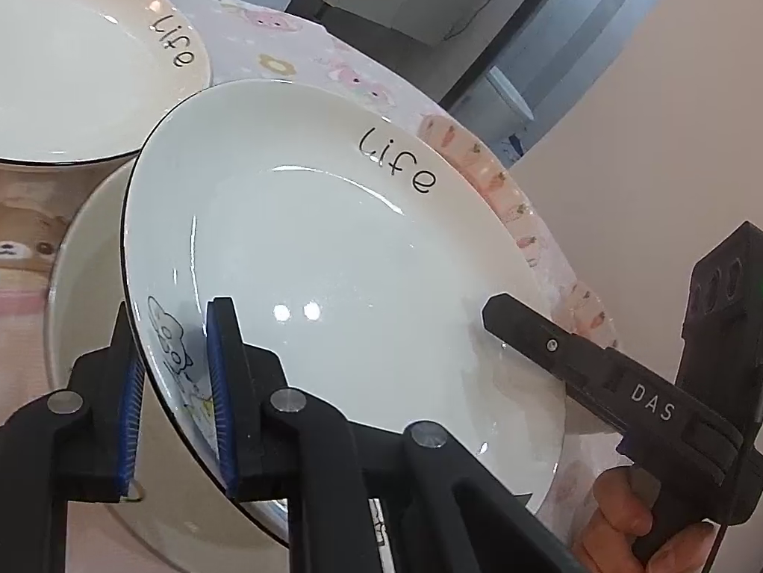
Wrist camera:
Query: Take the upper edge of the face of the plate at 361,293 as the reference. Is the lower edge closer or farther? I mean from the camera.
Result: closer
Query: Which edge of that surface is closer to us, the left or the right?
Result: left
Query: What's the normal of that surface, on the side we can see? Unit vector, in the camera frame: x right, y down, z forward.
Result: (0.64, -0.38, -0.66)
